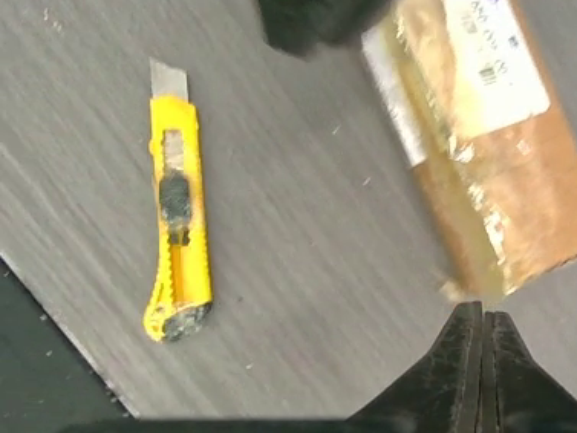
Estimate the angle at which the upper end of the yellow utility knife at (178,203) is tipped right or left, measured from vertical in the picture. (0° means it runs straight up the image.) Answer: left by 4 degrees
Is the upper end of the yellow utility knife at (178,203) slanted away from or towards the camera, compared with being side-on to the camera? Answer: away from the camera
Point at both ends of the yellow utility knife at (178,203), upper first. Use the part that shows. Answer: (169,62) and (186,339)
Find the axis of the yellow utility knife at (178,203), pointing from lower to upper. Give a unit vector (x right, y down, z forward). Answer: [-0.06, -0.99, 0.13]
